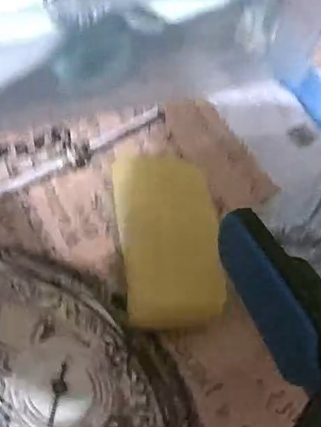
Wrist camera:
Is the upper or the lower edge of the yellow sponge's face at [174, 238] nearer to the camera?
lower

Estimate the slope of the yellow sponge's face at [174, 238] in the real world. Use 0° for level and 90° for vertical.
6 degrees

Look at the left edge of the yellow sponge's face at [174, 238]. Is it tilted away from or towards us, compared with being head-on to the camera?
towards

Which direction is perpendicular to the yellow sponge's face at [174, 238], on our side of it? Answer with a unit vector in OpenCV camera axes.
(0.14, -0.51, -0.85)

